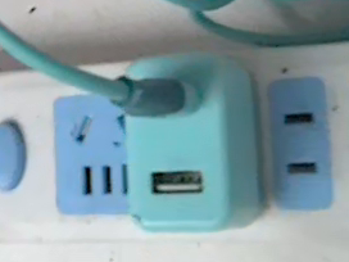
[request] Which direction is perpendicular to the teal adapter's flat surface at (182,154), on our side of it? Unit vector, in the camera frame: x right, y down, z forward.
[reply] x=-0.24, y=-0.04, z=-0.97
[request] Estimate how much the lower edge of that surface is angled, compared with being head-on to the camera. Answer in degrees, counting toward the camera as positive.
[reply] 1
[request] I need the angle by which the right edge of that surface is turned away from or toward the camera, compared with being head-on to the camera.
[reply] toward by 13 degrees
